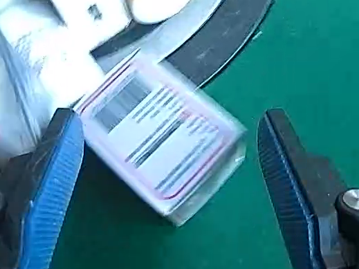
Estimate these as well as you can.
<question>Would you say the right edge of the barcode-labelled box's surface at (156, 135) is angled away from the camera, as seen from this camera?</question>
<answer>Nope</answer>
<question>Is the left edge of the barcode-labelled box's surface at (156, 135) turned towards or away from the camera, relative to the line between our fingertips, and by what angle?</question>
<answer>8° away from the camera</answer>
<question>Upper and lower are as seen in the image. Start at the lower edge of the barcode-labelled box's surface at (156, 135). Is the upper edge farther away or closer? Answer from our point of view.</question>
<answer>Farther away</answer>
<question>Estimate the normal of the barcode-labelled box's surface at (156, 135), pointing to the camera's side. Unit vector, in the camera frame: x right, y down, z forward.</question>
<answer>(-0.11, -0.37, -0.92)</answer>
